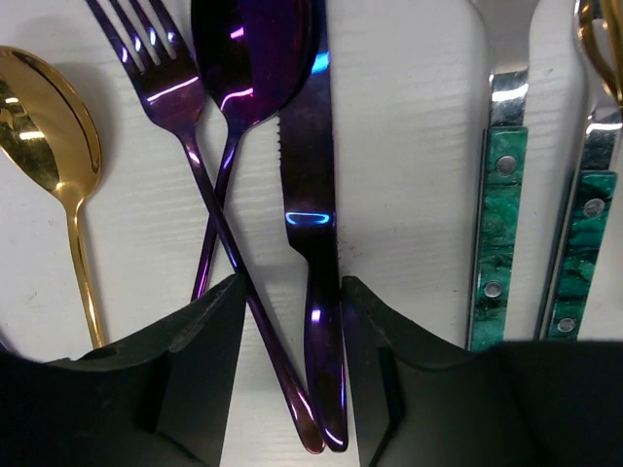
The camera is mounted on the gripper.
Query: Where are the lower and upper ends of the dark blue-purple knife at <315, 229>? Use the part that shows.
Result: <327, 451> and <303, 1>
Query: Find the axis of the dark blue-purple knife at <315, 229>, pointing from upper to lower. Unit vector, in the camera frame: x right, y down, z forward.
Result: x=0.06, y=0.96, z=0.28
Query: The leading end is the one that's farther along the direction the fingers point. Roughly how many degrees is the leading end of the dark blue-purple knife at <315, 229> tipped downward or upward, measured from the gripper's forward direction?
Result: Up by 57°.
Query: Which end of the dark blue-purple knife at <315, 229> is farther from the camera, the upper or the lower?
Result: Lower.
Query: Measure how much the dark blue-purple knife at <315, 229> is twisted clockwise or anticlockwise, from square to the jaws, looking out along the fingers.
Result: Anticlockwise by 4°.
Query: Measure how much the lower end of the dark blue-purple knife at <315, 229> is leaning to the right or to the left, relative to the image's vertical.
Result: Right by 3°.
